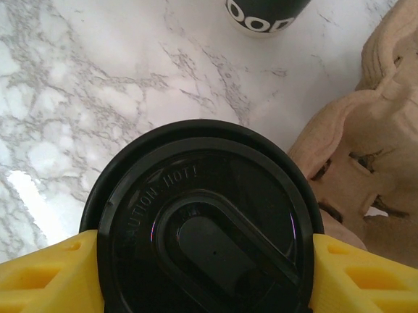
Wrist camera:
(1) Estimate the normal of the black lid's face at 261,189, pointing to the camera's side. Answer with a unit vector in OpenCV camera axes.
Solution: x=0.07, y=-0.20, z=-0.98
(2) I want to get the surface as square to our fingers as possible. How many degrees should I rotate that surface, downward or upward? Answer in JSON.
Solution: {"turn": "down", "degrees": 39}
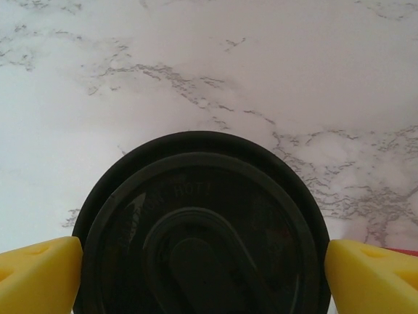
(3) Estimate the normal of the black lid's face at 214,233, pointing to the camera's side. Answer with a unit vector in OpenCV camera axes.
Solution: x=0.00, y=0.00, z=-1.00
